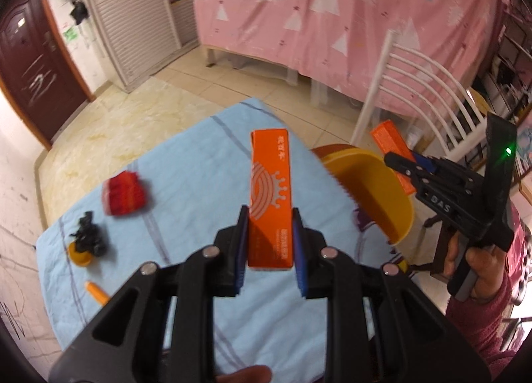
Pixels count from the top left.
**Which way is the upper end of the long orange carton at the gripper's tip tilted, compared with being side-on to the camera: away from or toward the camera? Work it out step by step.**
Ends: upper (270, 129); lower (271, 269)
Axis, lower to upper (right, down, forward): (0.01, -0.92, 0.40)
Result: Away from the camera

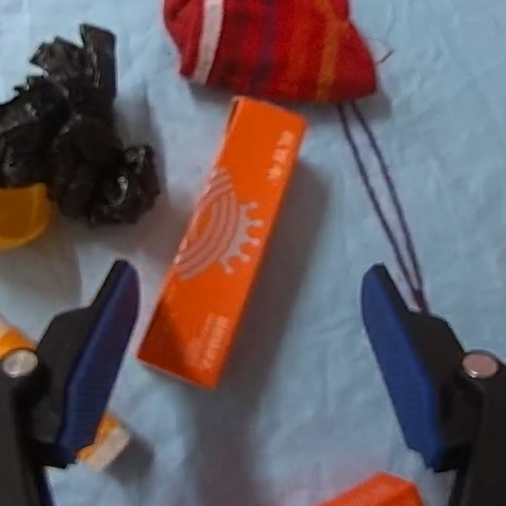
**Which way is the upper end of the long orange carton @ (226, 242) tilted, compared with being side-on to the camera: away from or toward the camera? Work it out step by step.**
Ends: upper (276, 106); lower (175, 376)
Axis, lower to upper (right, down, forward): (0.32, -0.91, 0.27)
Result: Away from the camera

